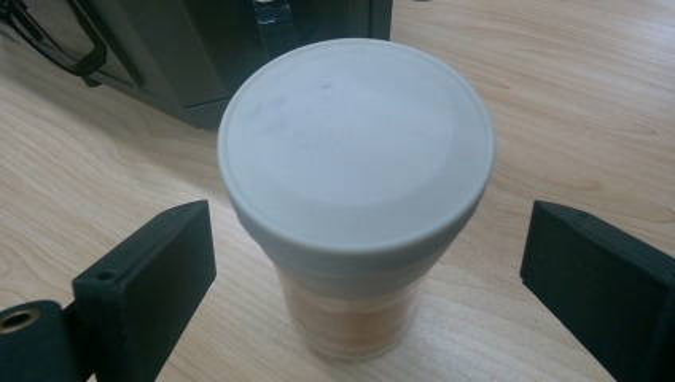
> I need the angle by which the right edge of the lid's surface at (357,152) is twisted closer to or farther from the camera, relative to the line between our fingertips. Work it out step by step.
Normal (right, down, forward): x=-0.04, y=-0.50, z=-0.86
Line between the fingertips: x=1.00, y=0.01, z=0.01
Result: 3 deg closer
